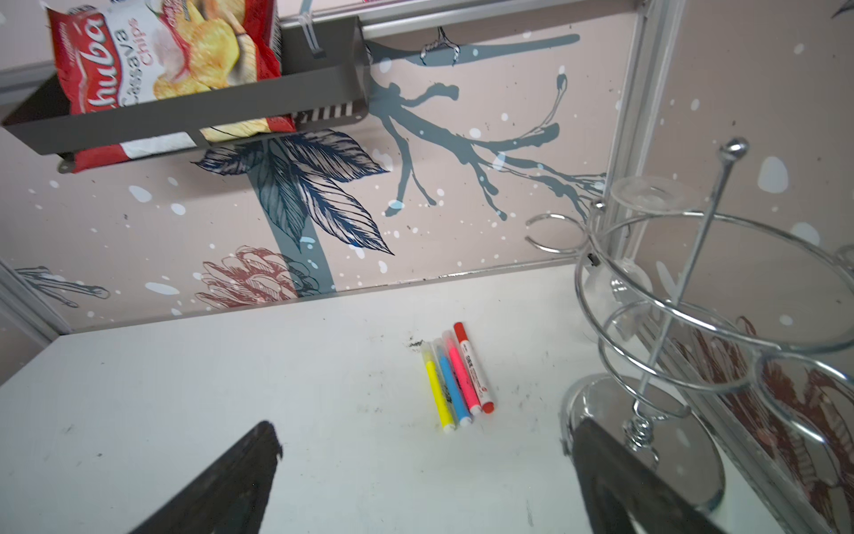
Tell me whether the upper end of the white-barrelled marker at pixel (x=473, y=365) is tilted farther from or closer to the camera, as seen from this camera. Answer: Farther from the camera.
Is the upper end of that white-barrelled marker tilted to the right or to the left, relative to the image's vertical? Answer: To the left.
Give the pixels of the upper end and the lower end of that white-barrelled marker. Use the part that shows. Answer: (x=457, y=322) and (x=492, y=412)
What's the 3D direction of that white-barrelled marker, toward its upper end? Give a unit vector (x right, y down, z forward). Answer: [-0.20, -0.55, 0.81]
